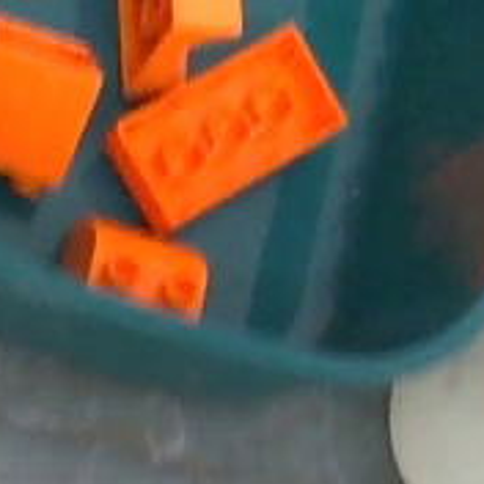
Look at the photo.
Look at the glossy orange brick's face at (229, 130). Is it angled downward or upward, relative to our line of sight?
Up
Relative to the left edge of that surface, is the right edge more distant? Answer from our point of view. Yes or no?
Yes
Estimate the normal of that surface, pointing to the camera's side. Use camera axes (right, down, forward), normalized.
(0.46, -0.36, -0.81)
